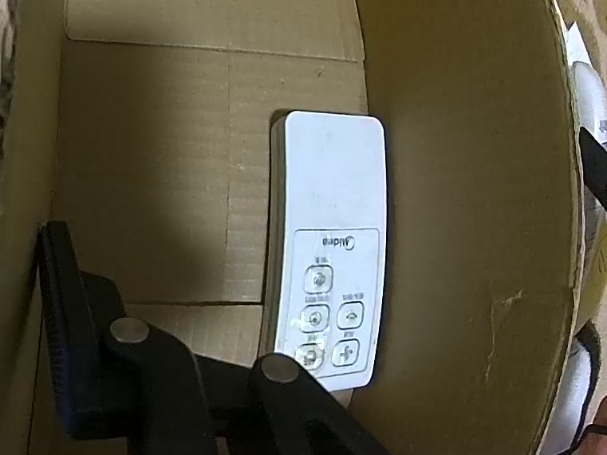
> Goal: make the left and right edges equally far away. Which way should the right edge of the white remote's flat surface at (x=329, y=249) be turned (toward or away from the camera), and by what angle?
Turn it 29° toward the camera.
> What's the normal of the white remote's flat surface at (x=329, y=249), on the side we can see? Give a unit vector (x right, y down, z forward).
[0.44, -0.04, -0.90]
